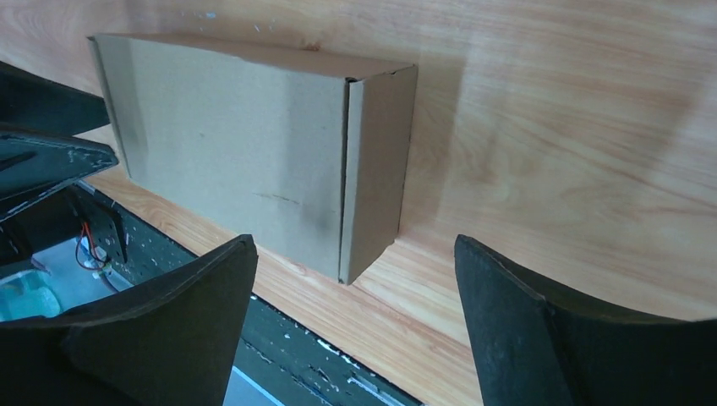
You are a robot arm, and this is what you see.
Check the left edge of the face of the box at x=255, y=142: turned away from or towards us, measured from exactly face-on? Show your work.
Normal (right, down, forward): [-0.53, 0.38, -0.76]
Result: away
